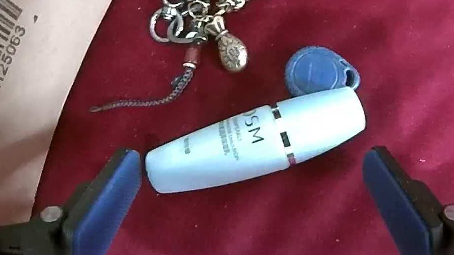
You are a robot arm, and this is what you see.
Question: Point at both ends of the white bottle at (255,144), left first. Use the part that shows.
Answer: (147,175) and (362,106)

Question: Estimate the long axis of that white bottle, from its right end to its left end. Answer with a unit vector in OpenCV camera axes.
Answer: x=-0.94, y=0.30, z=0.14

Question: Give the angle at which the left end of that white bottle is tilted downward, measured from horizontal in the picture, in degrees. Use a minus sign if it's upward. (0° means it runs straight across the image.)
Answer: 18

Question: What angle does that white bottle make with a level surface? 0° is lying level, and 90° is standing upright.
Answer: 2 degrees

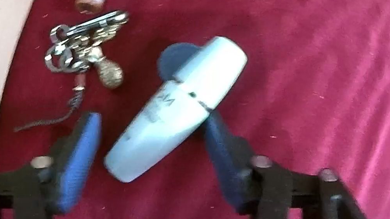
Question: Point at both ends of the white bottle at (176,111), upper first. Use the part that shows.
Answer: (234,42) and (113,176)

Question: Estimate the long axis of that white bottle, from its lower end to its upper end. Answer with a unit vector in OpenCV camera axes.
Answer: x=0.66, y=-0.75, z=0.03

